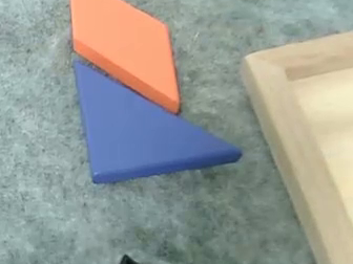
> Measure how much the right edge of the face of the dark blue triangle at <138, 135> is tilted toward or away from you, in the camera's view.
3 degrees away
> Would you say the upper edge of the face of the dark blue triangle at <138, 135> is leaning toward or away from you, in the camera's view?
away
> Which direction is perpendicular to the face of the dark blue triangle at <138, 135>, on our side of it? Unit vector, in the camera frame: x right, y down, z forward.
x=0.12, y=-0.43, z=-0.89
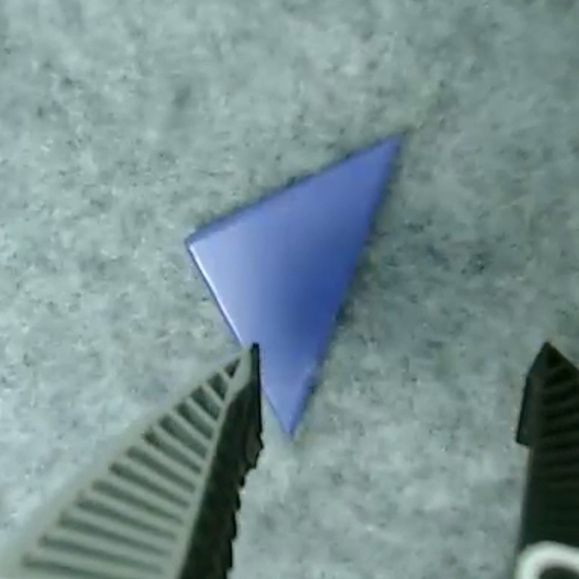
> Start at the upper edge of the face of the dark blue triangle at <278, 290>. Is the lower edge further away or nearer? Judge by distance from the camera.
further away
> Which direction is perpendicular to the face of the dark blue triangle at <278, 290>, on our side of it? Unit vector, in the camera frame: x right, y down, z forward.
x=-0.01, y=0.17, z=-0.99
